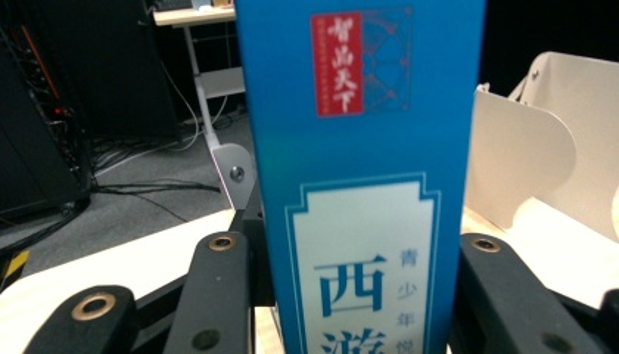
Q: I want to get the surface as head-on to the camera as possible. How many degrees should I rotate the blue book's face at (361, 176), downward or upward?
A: turn it upward by 23 degrees
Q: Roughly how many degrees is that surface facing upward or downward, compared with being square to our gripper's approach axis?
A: downward by 4 degrees
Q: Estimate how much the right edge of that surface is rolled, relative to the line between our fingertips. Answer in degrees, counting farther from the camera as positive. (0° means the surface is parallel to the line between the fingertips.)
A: 3
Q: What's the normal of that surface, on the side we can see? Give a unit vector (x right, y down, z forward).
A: x=0.05, y=0.38, z=-0.92
